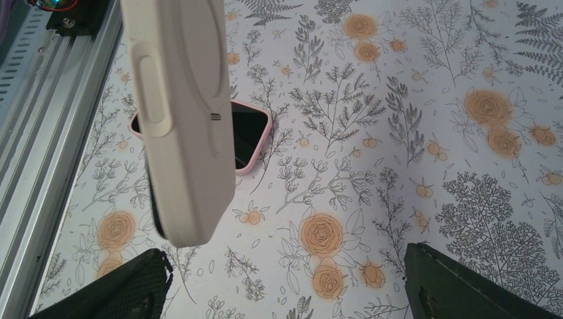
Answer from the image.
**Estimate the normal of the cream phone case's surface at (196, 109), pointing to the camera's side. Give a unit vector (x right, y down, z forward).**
x=0.99, y=-0.08, z=-0.08

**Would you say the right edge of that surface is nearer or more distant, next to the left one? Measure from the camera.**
more distant

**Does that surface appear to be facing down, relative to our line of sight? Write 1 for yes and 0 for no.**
0

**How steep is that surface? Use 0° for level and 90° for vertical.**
89°

